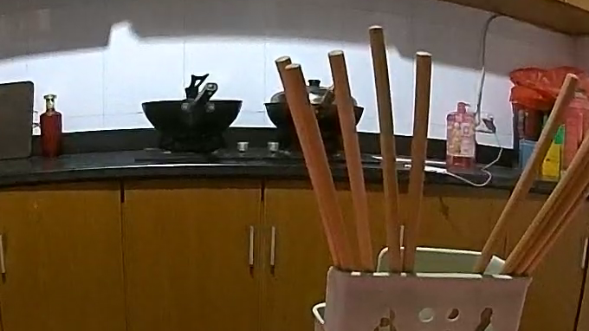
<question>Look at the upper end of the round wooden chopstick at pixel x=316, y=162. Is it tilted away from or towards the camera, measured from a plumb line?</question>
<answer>towards the camera</answer>
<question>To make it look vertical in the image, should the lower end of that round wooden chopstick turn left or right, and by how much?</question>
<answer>turn it 15° left</answer>
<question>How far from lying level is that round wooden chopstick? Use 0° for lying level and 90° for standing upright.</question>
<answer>61°</answer>
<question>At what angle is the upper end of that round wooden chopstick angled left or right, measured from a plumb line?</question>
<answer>17° left</answer>
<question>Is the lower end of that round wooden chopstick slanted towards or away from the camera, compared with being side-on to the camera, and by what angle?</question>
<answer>28° away from the camera</answer>
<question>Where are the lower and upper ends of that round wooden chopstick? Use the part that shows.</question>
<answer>x=343, y=269 and x=285, y=57</answer>
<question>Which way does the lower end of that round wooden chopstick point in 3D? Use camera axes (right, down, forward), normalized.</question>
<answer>(0.25, 0.86, 0.44)</answer>
